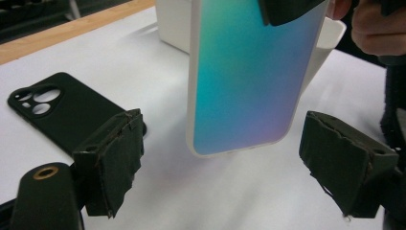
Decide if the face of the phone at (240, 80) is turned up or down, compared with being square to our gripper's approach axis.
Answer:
Down.
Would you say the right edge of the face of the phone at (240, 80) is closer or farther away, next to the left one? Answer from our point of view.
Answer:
Farther away.
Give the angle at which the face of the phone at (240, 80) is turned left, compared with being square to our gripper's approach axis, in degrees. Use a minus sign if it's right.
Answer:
-22
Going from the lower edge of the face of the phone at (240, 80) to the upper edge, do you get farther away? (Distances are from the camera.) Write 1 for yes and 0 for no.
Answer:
0
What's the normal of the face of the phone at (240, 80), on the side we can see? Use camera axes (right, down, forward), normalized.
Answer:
(0.36, 0.46, -0.81)
